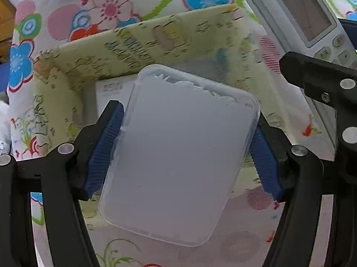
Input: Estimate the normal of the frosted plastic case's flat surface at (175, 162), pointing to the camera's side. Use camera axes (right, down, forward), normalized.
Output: [-0.01, 0.18, -0.98]
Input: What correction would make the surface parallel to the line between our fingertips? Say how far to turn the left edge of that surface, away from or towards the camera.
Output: Turn it towards the camera by 1°.
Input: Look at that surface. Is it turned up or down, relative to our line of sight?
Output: Down.
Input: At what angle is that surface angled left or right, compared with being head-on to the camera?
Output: Left by 1°.
